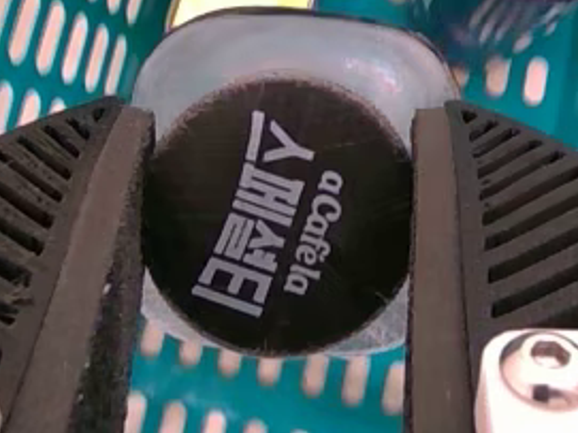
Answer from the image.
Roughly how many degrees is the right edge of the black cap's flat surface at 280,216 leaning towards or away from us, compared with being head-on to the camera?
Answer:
towards us by 5°
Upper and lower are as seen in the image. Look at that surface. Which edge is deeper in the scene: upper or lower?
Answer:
the lower edge
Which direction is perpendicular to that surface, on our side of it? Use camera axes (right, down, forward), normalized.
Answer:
x=-0.08, y=0.21, z=-0.98
